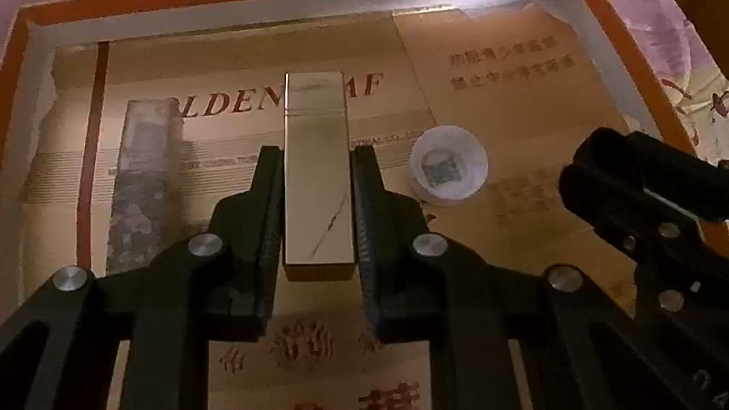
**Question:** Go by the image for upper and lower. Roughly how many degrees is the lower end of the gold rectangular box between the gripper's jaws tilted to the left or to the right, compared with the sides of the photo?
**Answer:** 1 degree right.

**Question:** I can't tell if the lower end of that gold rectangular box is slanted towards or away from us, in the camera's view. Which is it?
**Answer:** Towards.

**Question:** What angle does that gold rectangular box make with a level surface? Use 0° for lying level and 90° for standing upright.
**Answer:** 5 degrees.

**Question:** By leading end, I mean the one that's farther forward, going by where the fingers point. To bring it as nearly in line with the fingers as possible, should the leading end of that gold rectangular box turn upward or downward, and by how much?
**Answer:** Turn it 39 degrees down.

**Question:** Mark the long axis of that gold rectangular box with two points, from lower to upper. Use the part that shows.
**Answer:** (317,280) and (315,72)

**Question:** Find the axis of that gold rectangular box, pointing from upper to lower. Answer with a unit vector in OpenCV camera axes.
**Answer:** x=0.06, y=0.97, z=-0.25

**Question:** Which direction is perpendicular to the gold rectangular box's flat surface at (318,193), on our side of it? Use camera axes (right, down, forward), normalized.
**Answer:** x=0.09, y=-0.25, z=-0.96

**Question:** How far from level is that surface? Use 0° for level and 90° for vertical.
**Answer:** 6 degrees.

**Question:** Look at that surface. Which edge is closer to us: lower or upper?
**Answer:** Lower.

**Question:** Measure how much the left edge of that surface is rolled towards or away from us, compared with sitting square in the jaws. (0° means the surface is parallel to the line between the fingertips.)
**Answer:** 1 degree away.

